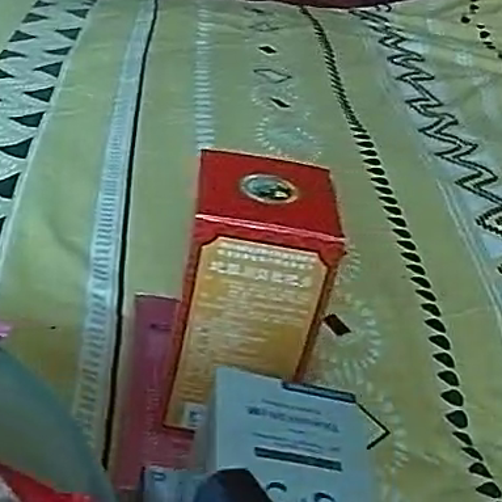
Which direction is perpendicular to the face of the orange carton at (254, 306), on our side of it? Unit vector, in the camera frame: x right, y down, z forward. x=0.03, y=0.51, z=-0.86
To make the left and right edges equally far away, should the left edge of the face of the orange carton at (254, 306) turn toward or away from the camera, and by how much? turn it away from the camera by 2 deg
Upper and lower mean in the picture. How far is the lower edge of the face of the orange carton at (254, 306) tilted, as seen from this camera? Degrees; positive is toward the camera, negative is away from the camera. -35
